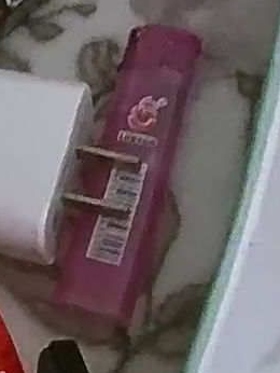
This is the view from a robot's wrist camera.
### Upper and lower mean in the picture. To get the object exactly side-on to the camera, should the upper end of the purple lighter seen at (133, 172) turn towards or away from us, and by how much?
Turn it 24° towards us

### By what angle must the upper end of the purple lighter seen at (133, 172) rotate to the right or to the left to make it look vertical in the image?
Turn it 16° left

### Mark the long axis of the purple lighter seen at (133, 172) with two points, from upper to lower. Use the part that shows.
(171, 26) and (88, 316)

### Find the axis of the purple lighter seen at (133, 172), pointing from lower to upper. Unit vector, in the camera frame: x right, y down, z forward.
x=0.26, y=-0.89, z=0.37

